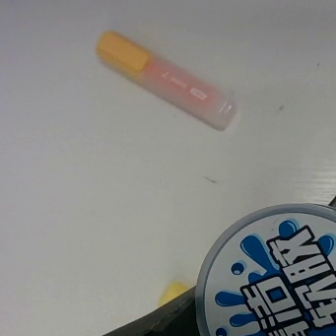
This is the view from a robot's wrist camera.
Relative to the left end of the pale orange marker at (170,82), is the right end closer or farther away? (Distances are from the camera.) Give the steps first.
Ends: right (232,118); left (98,40)
Axis, left to right (right, down, forward): (0.79, 0.47, -0.39)
Result: closer
